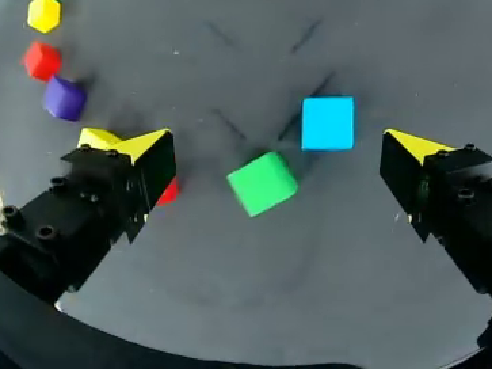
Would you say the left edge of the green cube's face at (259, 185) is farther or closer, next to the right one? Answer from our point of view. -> farther
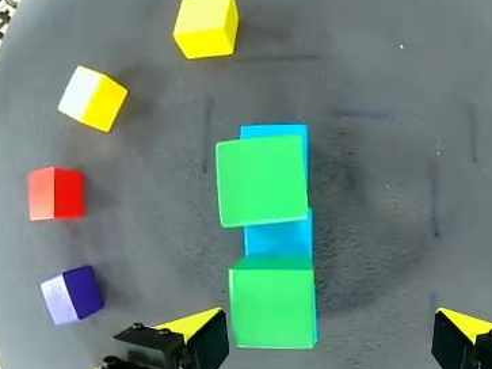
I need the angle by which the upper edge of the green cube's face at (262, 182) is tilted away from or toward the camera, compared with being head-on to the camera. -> away by 4°
